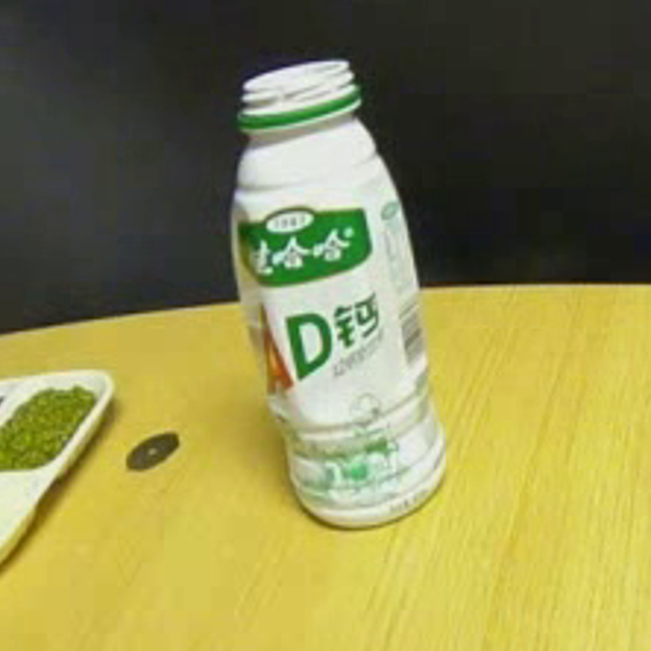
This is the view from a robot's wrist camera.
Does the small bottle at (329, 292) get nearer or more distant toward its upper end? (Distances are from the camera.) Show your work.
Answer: Ends: upper (303, 64); lower (381, 522)
Axis, lower to upper (right, down, forward): [-0.20, -0.93, -0.32]
Result: Nearer.
